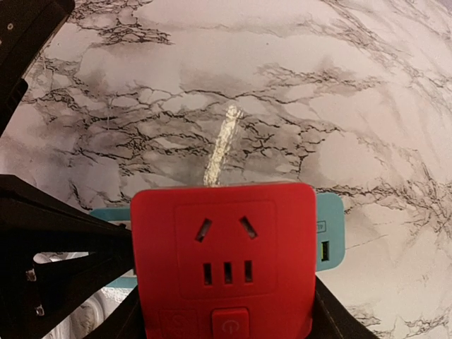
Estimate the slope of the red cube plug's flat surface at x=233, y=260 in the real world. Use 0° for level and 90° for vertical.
3 degrees
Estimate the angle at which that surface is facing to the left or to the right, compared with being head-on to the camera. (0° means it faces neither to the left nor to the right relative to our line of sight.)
to the right by 5 degrees
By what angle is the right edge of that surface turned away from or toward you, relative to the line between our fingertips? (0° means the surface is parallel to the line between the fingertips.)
away from me by 2 degrees
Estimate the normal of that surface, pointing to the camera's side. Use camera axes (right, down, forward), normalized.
(0.06, -0.07, -1.00)
